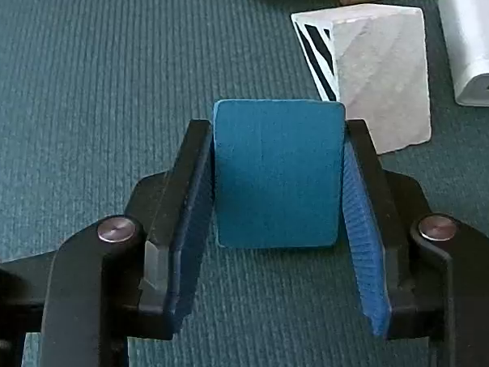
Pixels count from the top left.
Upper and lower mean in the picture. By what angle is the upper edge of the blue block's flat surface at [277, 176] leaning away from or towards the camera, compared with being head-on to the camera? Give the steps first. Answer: Normal (right, down, forward): x=-0.01, y=0.39, z=-0.92
Result: Towards the camera by 22 degrees.
